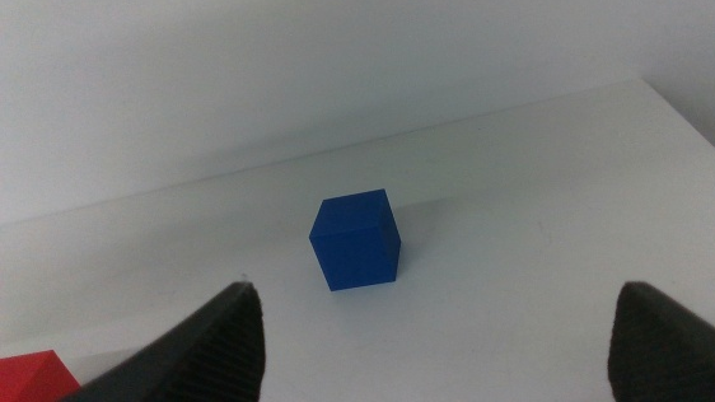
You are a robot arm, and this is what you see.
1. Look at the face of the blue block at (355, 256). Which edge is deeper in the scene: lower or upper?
The lower edge
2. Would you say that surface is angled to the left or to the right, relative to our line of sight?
To the left
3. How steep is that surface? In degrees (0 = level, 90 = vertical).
85°
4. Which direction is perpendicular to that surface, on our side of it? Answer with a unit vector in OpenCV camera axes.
(-0.10, 0.61, -0.79)
